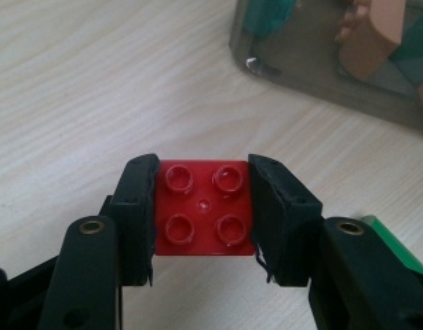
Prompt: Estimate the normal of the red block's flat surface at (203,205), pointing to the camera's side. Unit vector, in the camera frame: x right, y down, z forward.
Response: x=0.13, y=-0.26, z=-0.96

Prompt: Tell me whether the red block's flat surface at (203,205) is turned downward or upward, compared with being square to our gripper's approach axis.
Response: upward

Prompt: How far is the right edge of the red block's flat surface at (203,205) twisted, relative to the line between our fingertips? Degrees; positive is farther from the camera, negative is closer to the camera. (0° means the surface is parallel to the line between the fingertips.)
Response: 1

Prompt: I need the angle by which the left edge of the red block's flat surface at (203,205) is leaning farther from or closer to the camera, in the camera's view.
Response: 6 deg closer to the camera

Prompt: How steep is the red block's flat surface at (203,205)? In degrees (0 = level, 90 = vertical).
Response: 8 deg

